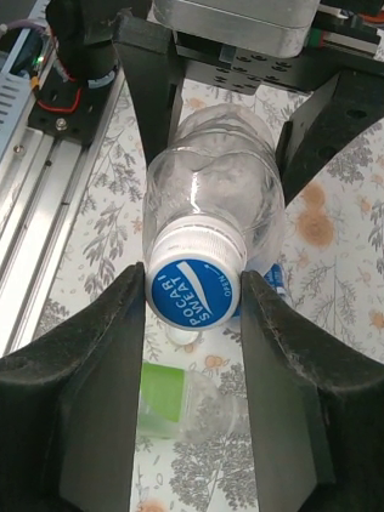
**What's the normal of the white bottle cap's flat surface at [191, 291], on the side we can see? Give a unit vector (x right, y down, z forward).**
(-0.03, 0.45, -0.89)

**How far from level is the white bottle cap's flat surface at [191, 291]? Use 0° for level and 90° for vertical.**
49°

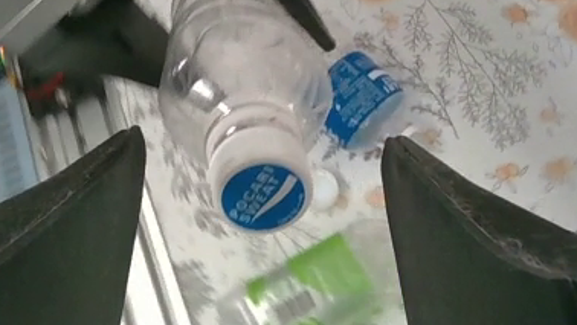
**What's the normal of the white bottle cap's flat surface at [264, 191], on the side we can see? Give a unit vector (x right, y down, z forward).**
(0.15, 0.53, -0.84)

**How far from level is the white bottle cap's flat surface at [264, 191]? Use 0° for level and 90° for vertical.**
53°

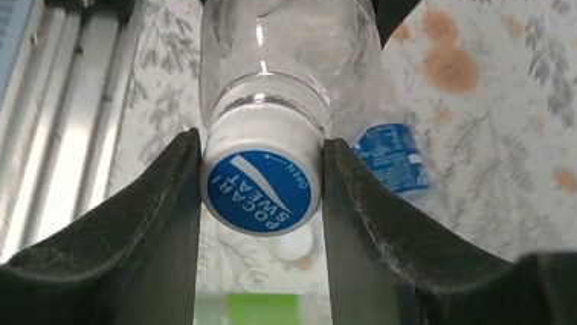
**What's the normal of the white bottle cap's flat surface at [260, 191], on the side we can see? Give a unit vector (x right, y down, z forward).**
(0.01, 0.60, -0.80)

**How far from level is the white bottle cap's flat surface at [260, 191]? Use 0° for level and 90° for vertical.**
59°

